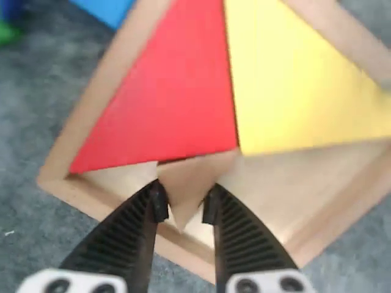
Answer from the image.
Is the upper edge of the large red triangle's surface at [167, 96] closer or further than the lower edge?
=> Closer.
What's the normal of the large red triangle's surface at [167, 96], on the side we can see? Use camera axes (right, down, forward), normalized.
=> x=-0.02, y=0.37, z=-0.93
